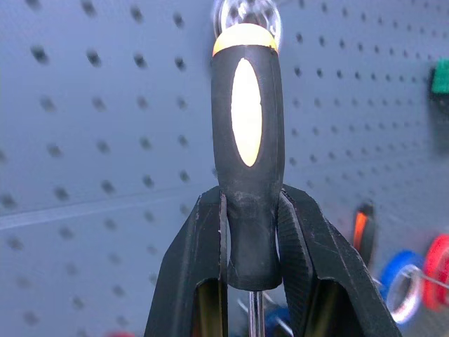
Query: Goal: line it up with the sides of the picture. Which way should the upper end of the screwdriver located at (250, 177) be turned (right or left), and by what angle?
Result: Turn it right by 3 degrees.
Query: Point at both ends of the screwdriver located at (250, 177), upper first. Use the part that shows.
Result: (243, 23) and (257, 336)
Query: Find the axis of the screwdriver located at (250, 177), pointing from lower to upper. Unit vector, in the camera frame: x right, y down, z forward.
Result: x=-0.04, y=-1.00, z=0.02
